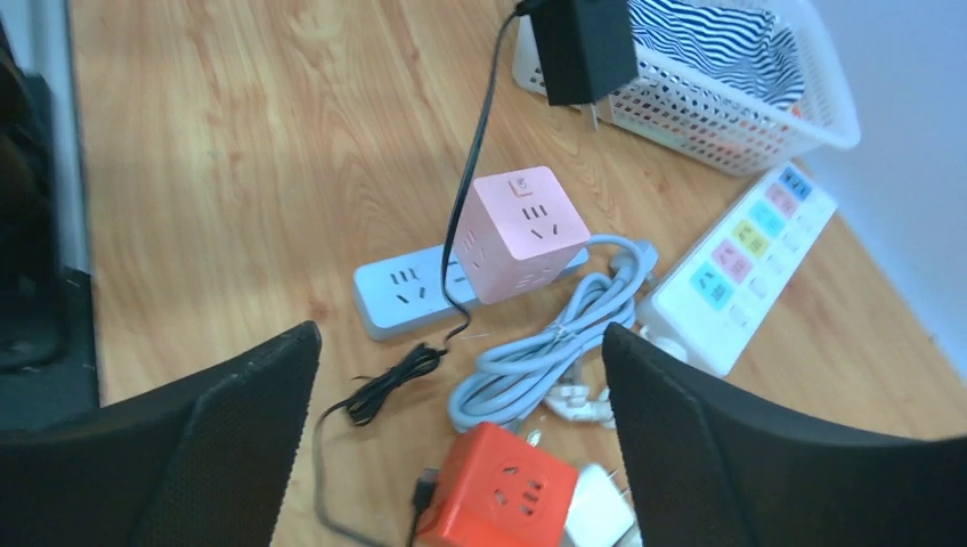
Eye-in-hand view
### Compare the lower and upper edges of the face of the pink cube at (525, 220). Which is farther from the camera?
Upper

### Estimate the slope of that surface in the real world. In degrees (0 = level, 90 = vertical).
0°

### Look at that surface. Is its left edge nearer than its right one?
Yes

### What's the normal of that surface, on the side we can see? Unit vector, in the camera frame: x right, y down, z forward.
(0.33, -0.45, -0.83)

